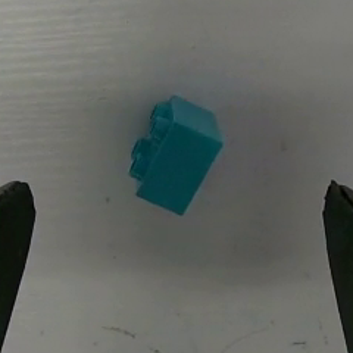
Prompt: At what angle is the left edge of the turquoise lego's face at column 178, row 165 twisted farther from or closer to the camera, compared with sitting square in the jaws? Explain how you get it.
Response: Normal (right, down, forward): x=0.07, y=0.43, z=-0.90
Line between the fingertips: x=1.00, y=0.01, z=-0.04
Result: Closer to the camera by 7°.

